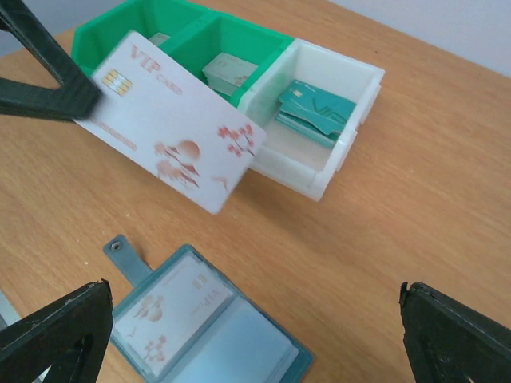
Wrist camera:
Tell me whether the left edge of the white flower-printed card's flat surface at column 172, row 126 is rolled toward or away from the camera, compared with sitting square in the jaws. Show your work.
Normal (right, down, forward): x=0.32, y=-0.06, z=-0.95
Line between the fingertips: x=1.00, y=0.00, z=0.00
Result: Toward.
